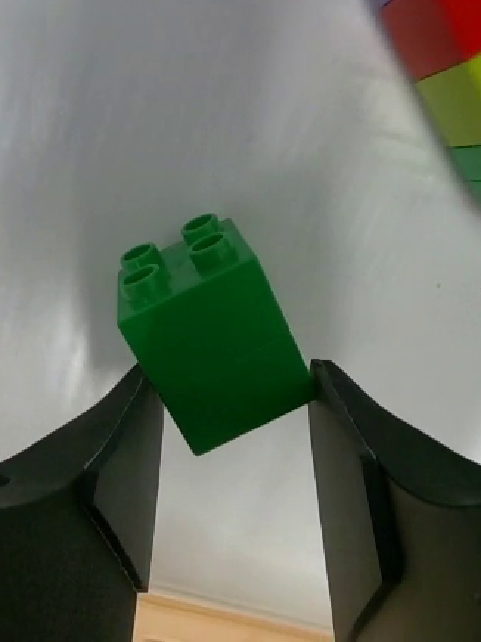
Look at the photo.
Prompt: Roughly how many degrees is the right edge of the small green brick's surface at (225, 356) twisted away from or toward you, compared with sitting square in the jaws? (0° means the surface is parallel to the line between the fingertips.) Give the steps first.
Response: Normal (right, down, forward): x=0.15, y=0.42, z=-0.89
Line between the fingertips: x=1.00, y=-0.01, z=0.00
Result: away from me by 9°

